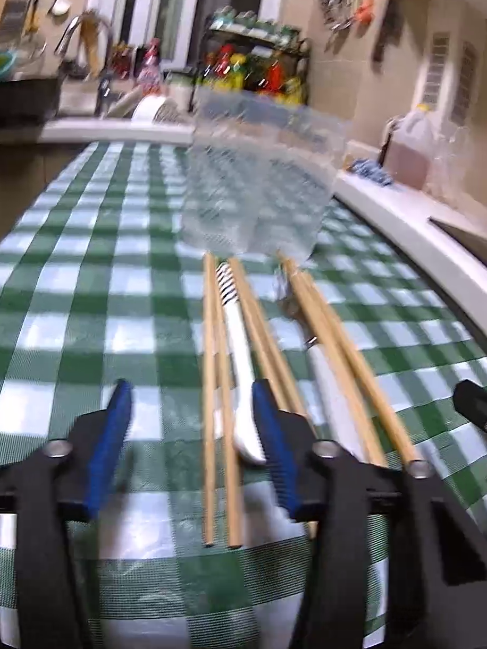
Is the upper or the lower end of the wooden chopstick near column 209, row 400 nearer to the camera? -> lower
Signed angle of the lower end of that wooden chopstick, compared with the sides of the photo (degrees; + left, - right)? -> 0
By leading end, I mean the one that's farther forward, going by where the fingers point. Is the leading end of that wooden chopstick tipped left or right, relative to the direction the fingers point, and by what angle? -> right by 2 degrees
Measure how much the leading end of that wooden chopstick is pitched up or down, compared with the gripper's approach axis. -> up by 23 degrees
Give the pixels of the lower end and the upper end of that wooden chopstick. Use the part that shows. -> column 208, row 545 and column 207, row 252
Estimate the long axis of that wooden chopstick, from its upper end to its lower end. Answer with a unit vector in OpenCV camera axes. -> [0.09, 0.66, -0.75]
